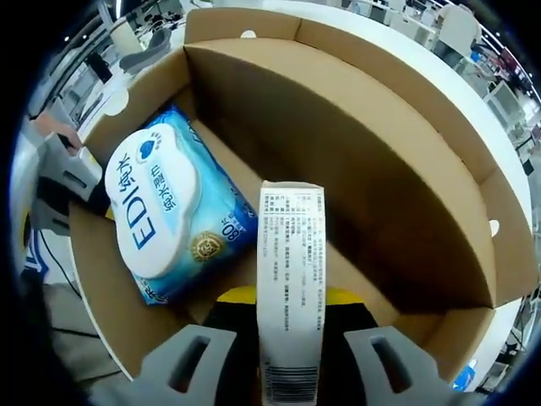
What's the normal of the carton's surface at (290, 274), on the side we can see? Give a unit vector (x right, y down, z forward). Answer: [-0.07, -0.28, -0.96]
